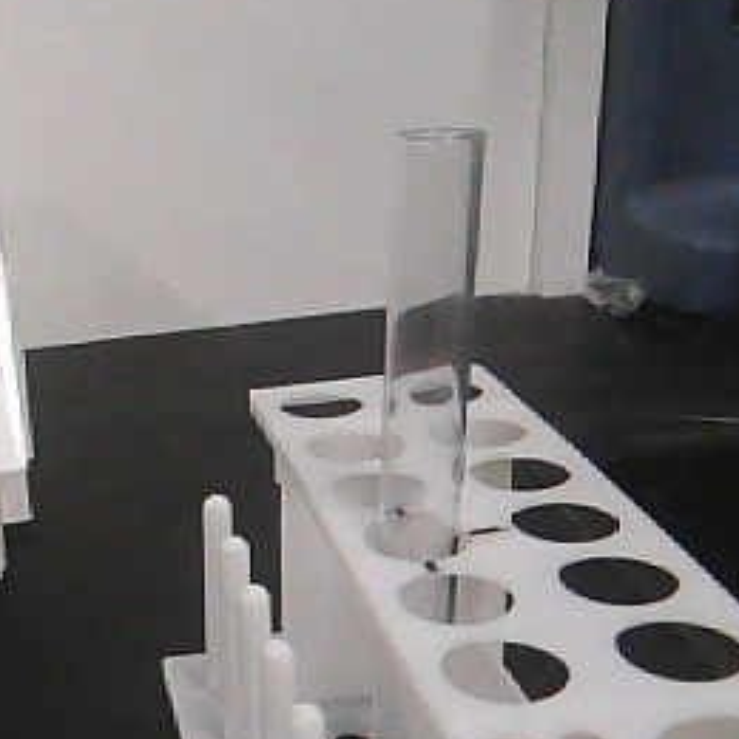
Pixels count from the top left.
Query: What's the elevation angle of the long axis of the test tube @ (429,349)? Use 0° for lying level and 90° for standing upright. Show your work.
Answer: Ends: upper (444,128); lower (416,559)
Axis, lower to upper (right, down, forward): (0.02, -0.93, -0.36)
Up: (-0.02, -0.94, -0.34)
Result: 87°
